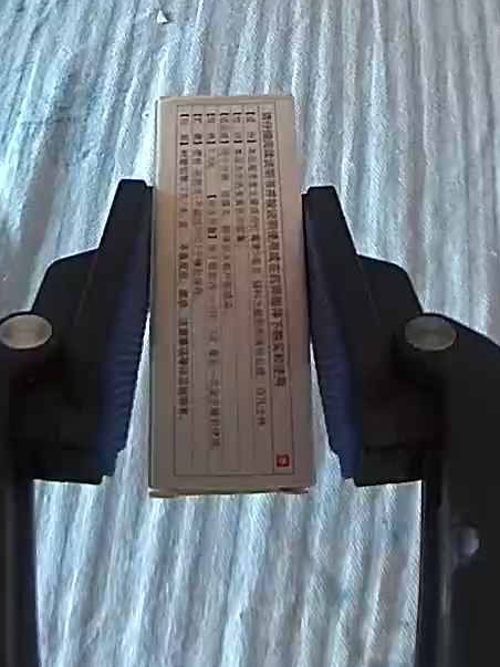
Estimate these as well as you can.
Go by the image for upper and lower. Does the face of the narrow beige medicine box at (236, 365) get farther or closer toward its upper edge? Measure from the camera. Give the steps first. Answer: Normal (right, down, forward): [0.03, -0.27, -0.96]
Result: farther
